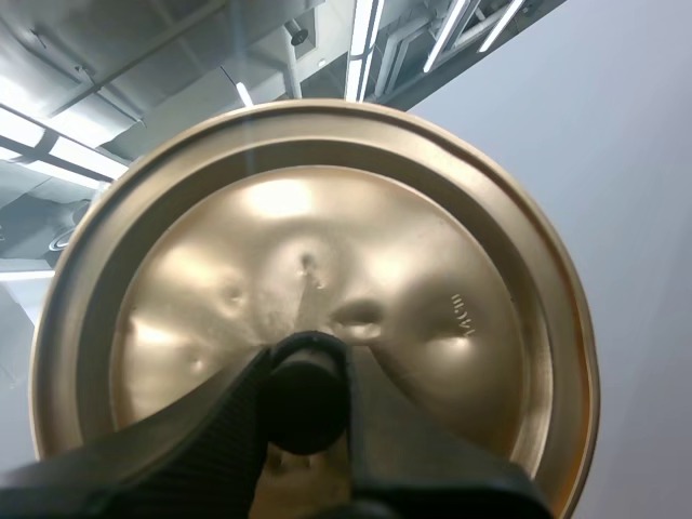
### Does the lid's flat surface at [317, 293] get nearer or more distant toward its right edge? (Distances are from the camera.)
Nearer

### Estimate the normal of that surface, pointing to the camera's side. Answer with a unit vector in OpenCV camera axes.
[-0.08, -0.06, -0.99]

